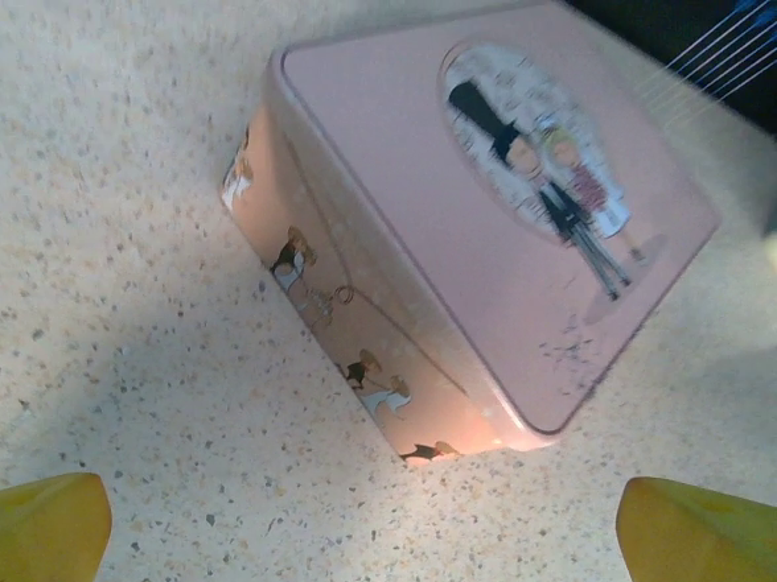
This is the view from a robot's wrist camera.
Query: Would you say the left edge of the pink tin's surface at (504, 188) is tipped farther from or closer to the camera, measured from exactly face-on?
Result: Closer to the camera.
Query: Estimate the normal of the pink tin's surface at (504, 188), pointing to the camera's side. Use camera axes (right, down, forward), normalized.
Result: (0.52, -0.39, -0.76)
